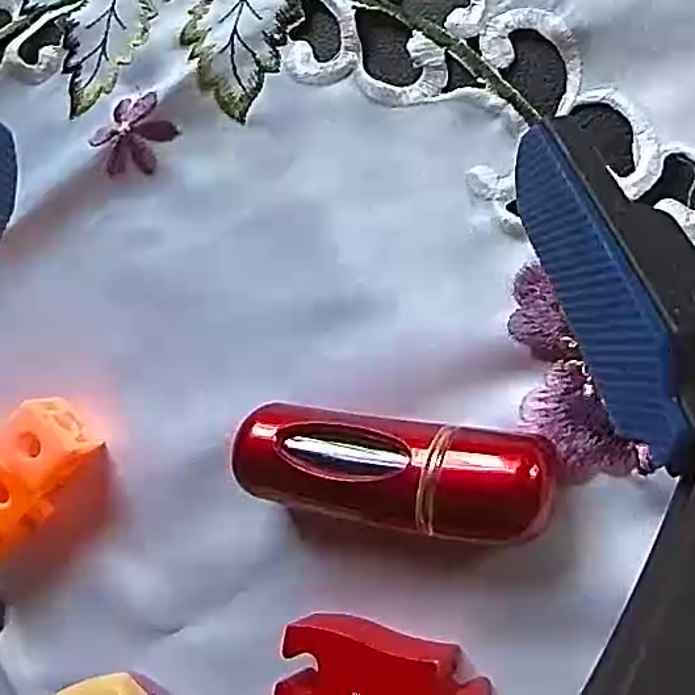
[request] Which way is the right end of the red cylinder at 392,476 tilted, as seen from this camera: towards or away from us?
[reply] Towards
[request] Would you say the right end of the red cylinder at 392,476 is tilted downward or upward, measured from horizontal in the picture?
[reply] Down
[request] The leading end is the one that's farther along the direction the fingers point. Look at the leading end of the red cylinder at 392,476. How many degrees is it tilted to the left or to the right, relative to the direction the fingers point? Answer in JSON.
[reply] {"direction": "left", "degrees": 59}
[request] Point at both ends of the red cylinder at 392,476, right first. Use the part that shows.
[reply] 552,502 and 235,435
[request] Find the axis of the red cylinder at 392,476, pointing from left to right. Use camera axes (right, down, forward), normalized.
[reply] x=0.88, y=0.17, z=-0.44
